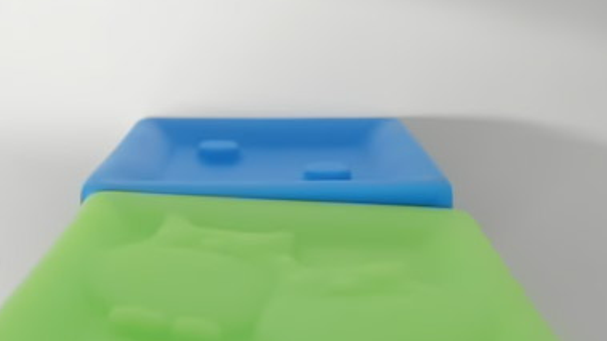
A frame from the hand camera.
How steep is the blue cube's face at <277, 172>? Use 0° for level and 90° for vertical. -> 90°.
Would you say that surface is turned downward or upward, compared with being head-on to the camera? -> Upward.
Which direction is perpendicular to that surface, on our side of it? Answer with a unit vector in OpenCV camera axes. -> (0.01, -0.97, -0.24)
